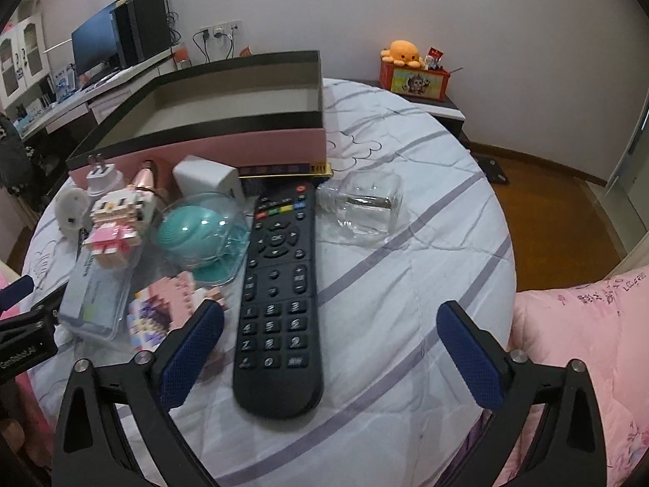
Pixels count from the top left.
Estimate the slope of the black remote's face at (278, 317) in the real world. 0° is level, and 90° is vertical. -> 13 degrees
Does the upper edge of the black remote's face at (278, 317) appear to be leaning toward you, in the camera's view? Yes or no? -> no
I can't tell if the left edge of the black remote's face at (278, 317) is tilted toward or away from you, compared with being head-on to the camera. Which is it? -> away
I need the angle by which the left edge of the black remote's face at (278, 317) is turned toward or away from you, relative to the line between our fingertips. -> away by 12 degrees
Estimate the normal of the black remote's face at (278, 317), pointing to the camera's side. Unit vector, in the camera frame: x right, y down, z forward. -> x=-0.22, y=-0.59, z=-0.78
